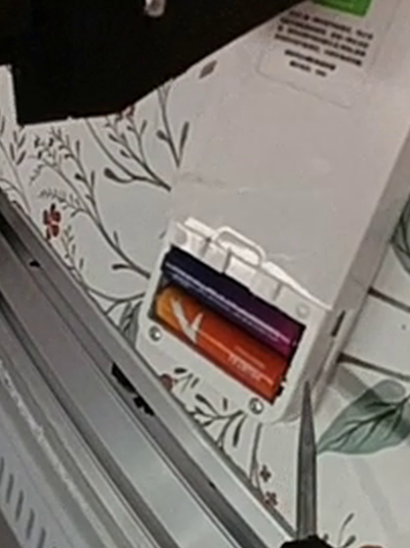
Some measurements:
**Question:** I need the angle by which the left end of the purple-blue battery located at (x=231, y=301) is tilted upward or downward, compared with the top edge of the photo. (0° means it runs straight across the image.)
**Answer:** 32 deg upward.

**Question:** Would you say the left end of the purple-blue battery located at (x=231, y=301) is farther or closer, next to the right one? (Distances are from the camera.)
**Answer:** Farther.

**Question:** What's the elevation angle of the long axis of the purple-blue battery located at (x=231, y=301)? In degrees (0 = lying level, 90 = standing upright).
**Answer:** 6 deg.

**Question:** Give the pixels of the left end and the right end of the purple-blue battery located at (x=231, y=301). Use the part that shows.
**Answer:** (x=163, y=258) and (x=300, y=343)

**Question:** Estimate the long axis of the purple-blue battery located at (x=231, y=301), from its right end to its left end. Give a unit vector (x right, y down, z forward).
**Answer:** x=-0.67, y=-0.40, z=0.62

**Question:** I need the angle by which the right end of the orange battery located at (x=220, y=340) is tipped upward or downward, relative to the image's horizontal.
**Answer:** 35 deg downward.

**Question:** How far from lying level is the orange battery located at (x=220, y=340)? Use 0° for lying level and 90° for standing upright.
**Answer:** 7 deg.

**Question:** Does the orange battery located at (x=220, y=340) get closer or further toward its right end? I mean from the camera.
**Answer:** Closer.

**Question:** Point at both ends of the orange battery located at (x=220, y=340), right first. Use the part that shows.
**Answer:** (x=283, y=384) and (x=156, y=295)

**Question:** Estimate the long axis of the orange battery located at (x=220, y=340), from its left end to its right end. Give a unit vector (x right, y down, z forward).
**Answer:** x=0.67, y=0.42, z=-0.61

